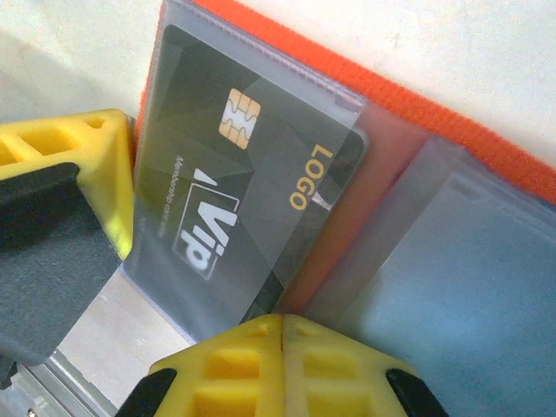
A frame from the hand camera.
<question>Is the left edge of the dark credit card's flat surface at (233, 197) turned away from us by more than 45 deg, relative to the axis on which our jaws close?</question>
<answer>Nope.</answer>
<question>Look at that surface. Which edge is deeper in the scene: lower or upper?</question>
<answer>The lower edge.</answer>
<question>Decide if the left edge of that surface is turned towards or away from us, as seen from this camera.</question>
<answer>Away from us.</answer>
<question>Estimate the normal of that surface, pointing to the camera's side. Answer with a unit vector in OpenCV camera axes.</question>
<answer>x=-0.47, y=0.33, z=-0.82</answer>
